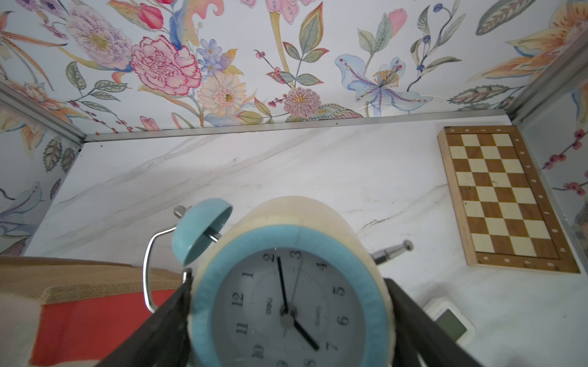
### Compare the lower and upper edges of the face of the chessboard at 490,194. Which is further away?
upper

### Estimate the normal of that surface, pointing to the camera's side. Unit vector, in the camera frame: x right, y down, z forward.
(-0.14, -0.42, -0.90)

